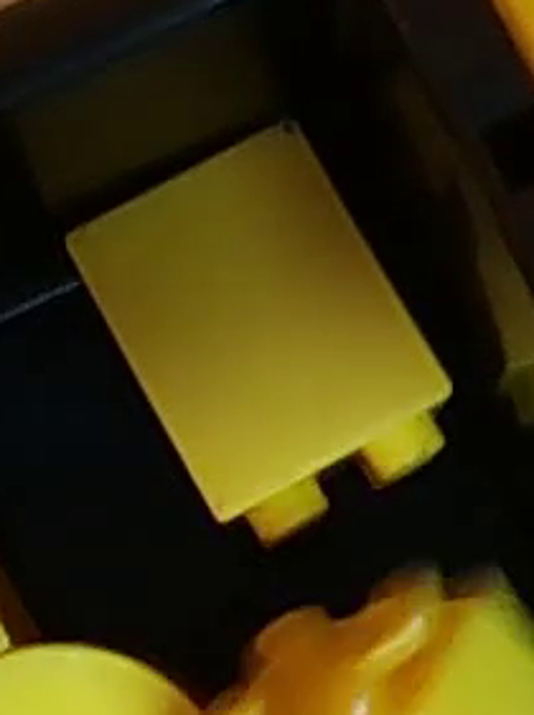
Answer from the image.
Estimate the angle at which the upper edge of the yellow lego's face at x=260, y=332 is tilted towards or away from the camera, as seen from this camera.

Away by 7 degrees

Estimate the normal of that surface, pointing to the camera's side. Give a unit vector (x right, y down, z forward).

[-0.03, -0.10, -0.99]

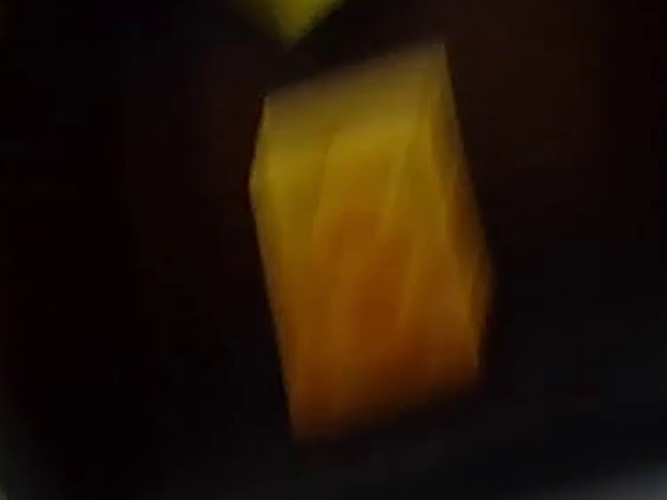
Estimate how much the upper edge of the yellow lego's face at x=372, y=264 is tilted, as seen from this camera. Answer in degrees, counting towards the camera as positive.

-18

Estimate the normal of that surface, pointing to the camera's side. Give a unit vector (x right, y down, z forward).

[-0.20, -0.32, -0.92]

